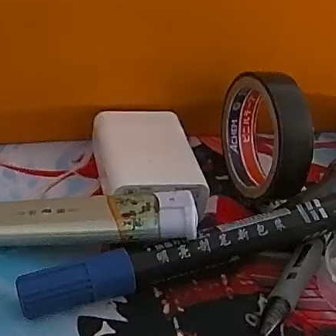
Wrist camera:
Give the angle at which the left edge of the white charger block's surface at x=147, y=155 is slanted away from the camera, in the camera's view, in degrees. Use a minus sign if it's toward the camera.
-8
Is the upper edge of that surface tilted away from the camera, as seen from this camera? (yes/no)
Yes
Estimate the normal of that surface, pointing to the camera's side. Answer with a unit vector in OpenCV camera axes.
x=0.11, y=-0.78, z=-0.61
